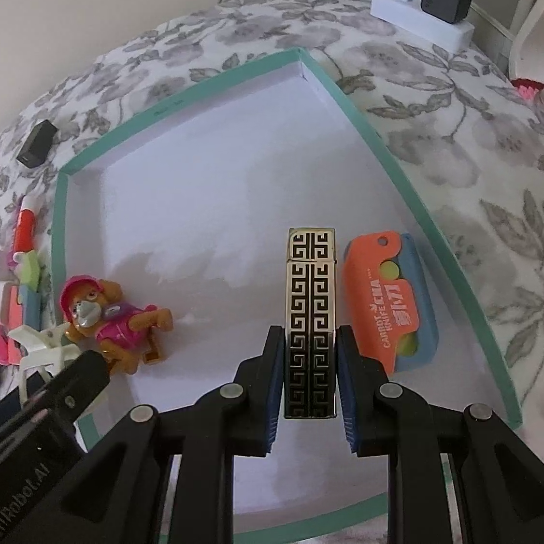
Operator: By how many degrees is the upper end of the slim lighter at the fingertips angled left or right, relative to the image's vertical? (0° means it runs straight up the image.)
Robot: 0°
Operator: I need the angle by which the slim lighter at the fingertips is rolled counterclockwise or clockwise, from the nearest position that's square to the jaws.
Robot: 0°
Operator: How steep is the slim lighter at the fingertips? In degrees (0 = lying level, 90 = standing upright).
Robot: 1°
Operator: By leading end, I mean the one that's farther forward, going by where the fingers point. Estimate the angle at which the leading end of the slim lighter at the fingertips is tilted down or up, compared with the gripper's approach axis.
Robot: 57° up
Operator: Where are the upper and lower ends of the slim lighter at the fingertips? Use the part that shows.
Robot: (310, 227) and (309, 420)
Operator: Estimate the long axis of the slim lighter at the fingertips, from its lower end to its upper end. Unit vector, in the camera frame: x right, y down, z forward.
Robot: (0.04, -0.97, 0.25)
